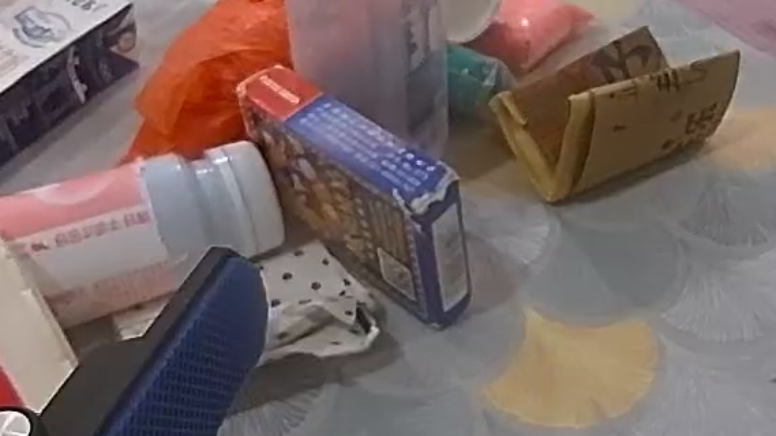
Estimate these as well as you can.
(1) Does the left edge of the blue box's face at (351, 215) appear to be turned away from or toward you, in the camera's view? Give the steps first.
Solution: Normal (right, down, forward): x=-0.70, y=0.56, z=-0.43
Result: away from me
